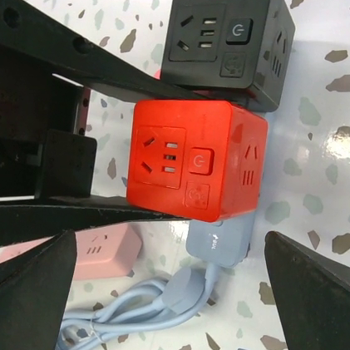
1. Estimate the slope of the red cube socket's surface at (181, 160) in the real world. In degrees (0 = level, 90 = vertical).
2°
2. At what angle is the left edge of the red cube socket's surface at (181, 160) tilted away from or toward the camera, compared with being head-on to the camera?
31° away
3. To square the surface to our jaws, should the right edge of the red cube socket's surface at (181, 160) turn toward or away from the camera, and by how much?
turn it 32° away from the camera
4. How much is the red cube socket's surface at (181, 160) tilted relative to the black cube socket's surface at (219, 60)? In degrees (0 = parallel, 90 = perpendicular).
2°
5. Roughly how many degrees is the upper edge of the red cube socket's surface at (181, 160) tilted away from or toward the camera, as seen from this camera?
3° away
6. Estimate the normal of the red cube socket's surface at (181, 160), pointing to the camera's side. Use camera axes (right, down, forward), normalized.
(-0.53, -0.01, -0.85)
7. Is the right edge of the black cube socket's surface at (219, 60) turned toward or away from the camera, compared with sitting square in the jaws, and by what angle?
31° toward
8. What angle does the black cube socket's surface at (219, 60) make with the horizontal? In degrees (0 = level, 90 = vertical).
0°
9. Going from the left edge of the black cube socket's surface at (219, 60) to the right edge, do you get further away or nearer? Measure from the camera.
nearer
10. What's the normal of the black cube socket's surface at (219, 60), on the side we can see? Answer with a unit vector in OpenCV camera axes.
(-0.51, -0.03, -0.86)
